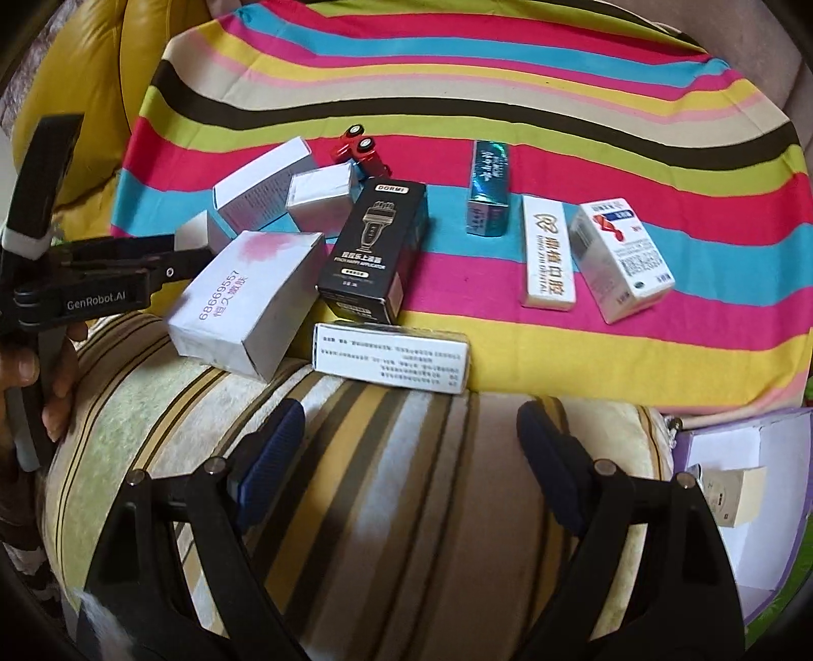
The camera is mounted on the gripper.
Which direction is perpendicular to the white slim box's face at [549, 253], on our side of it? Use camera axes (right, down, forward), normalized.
(-0.09, -0.34, -0.94)
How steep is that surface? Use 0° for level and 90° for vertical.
1 degree
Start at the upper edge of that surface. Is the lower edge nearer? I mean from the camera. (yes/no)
yes
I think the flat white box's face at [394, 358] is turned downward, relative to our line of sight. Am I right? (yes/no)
yes
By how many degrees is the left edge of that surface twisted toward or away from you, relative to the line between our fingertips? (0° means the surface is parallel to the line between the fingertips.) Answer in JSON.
{"direction": "away", "degrees": 9}
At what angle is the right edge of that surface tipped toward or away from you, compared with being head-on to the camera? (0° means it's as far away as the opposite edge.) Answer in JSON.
{"direction": "toward", "degrees": 12}
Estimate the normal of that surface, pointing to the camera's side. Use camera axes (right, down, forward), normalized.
(-0.16, 0.07, -0.98)
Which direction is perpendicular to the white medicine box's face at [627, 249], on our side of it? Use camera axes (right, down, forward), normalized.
(-0.11, -0.33, -0.94)
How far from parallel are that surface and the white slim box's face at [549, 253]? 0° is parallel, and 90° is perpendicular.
1 degree
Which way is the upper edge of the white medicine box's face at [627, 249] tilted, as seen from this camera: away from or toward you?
away
